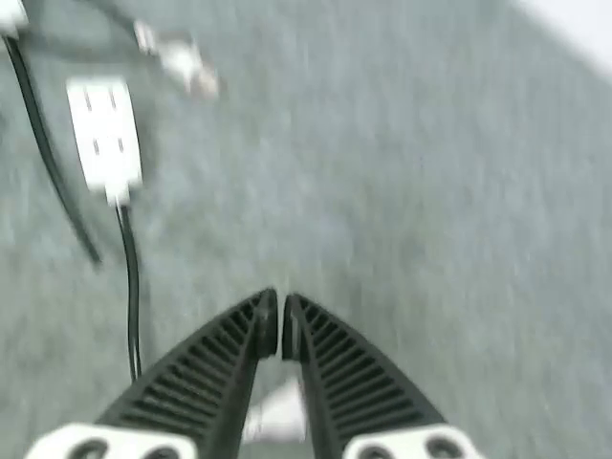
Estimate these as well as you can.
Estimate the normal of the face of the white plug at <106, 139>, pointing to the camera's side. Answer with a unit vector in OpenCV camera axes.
(0.37, -0.02, -0.93)
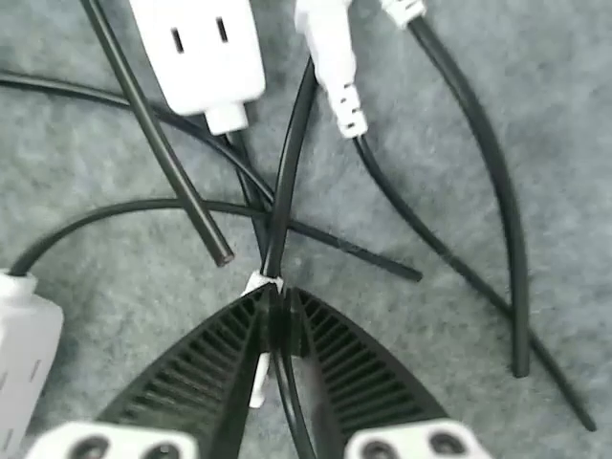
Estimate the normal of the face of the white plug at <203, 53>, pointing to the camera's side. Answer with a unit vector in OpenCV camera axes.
(0.09, 0.26, -0.96)
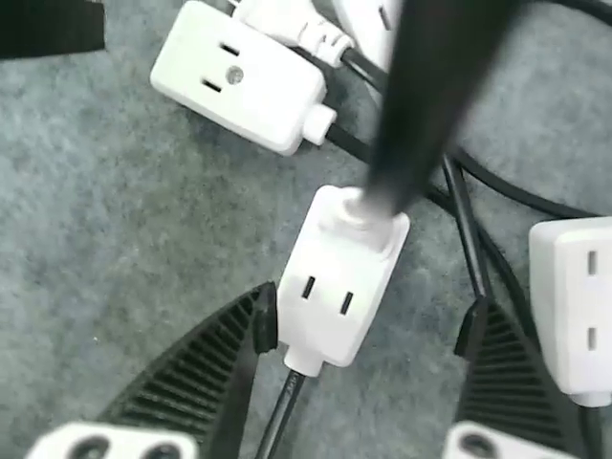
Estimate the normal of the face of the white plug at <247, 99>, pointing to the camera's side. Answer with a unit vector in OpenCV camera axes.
(-0.11, 0.01, -0.99)
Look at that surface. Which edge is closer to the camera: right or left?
right
